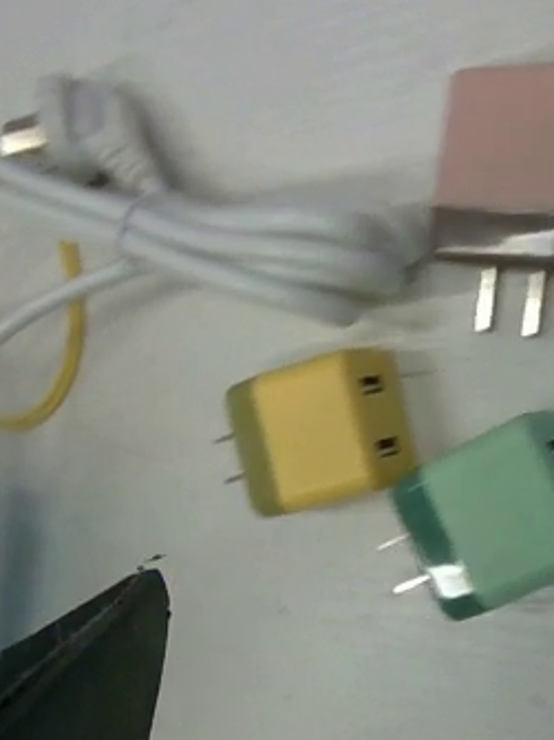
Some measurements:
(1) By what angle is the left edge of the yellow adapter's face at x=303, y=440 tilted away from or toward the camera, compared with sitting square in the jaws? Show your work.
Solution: Normal (right, down, forward): (-0.58, 0.02, -0.82)
Line between the fingertips: (0.99, -0.01, -0.11)
Result: away from the camera by 29 deg
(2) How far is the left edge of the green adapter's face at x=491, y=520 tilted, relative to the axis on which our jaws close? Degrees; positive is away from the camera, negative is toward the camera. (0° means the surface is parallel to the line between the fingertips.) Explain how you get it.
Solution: Normal (right, down, forward): (-0.60, 0.05, -0.80)
Line between the fingertips: (0.99, -0.01, -0.11)
Result: 30
